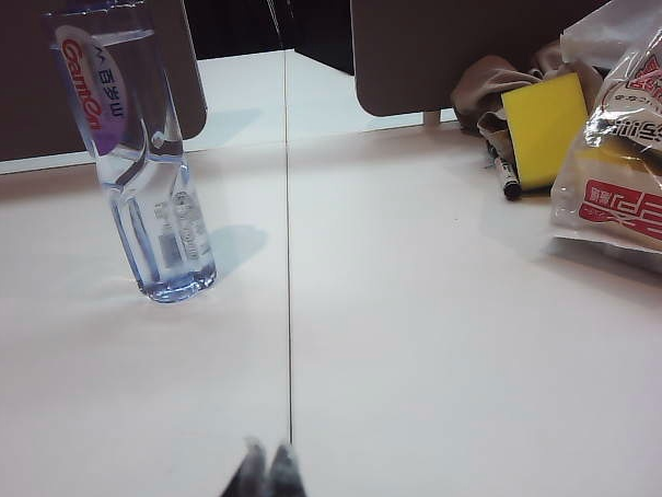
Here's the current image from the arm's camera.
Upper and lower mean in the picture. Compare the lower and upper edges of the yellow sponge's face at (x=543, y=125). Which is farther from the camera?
the upper edge
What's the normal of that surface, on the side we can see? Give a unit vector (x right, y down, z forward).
(-0.42, -0.26, -0.87)
